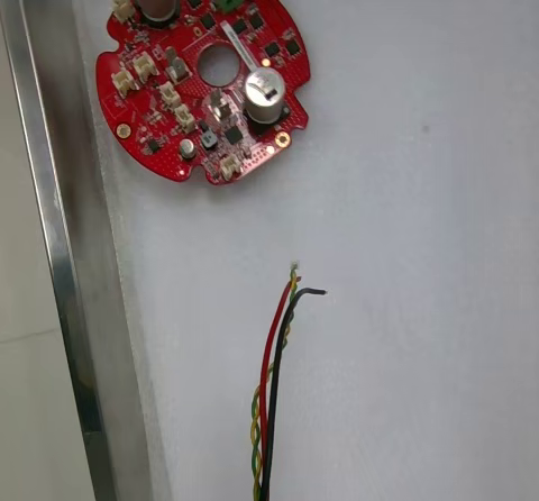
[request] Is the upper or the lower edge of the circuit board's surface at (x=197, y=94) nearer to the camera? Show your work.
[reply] Normal (right, down, forward): (0.03, -0.19, -0.98)
Result: lower
